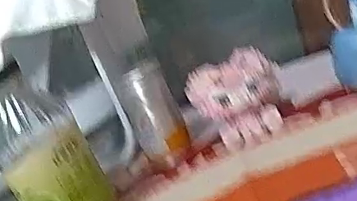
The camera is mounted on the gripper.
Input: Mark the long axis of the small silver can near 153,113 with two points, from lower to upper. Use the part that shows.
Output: 173,163 and 135,64
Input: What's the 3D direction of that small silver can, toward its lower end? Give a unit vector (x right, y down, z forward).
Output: x=0.37, y=0.92, z=0.15
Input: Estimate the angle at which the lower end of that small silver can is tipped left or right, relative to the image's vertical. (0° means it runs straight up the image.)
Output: right by 21°
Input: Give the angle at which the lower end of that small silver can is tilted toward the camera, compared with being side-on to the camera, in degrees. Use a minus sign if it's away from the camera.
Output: -9
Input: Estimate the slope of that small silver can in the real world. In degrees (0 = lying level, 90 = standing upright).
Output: 84°
